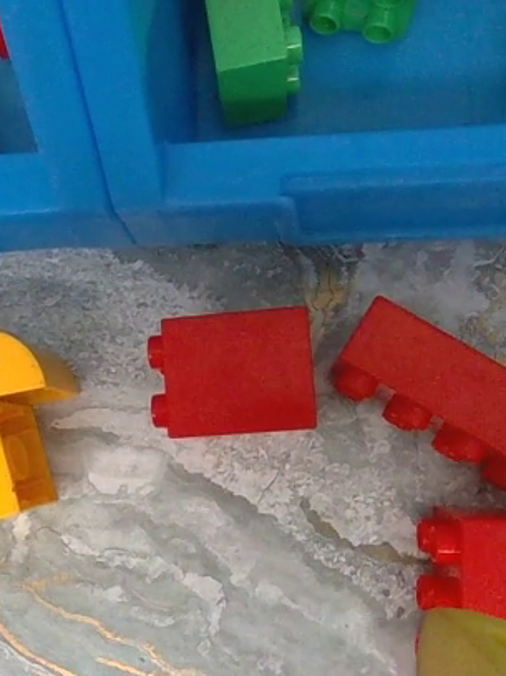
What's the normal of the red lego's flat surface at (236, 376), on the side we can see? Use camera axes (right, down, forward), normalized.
(-0.04, -0.14, -0.99)

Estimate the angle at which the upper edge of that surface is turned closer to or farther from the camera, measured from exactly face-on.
5 degrees farther from the camera

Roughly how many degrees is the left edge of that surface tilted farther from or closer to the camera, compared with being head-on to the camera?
4 degrees farther from the camera

